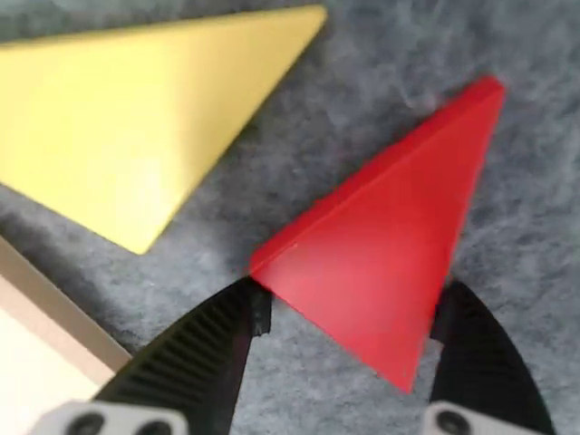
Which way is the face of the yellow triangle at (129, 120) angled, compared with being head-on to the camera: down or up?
Down.
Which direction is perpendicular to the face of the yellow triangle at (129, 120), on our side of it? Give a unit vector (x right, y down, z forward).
[-0.02, 0.56, -0.83]
